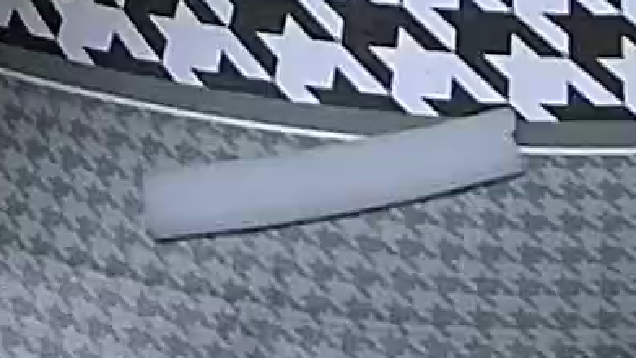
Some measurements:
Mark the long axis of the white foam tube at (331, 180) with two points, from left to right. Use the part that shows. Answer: (141, 206) and (519, 137)
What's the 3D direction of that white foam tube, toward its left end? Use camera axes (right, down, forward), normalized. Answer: [-0.98, 0.19, 0.01]
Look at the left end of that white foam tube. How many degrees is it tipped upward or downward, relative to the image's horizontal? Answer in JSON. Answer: {"direction": "down", "degrees": 10}
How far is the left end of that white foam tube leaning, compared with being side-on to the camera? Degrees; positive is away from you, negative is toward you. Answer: 0
